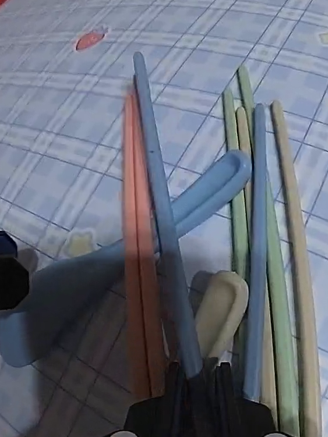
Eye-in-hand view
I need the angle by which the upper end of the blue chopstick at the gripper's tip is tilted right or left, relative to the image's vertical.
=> 10° left
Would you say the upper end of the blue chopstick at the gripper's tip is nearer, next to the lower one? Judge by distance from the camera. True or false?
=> False
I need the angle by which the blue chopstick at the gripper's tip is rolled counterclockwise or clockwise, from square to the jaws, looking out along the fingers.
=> 13° counterclockwise
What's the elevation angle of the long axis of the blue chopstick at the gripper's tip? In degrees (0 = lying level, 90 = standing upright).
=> 3°
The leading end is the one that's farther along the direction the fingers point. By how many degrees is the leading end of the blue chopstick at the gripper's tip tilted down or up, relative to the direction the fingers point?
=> 54° up
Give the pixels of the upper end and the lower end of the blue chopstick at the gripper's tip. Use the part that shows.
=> [137, 52] and [194, 377]
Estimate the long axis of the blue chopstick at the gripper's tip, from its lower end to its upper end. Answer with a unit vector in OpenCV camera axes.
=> (-0.15, -0.84, 0.52)
